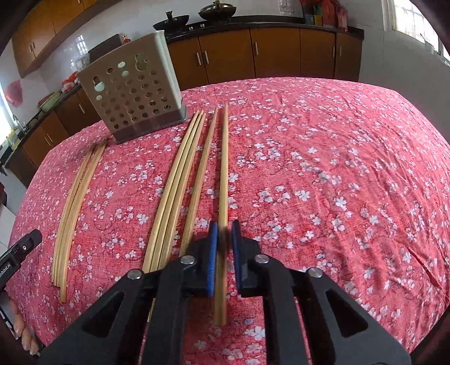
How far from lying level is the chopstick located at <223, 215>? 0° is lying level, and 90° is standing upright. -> 0°.
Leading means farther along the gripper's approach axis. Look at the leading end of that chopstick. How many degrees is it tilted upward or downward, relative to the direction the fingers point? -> Upward by 37°.
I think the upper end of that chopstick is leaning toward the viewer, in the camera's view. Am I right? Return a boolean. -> False
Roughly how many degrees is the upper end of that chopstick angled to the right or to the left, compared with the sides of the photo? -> To the right by 1°.
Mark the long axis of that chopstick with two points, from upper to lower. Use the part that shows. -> <226, 103> and <220, 325>
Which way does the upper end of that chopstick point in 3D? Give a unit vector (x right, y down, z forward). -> (0.02, -0.79, 0.62)
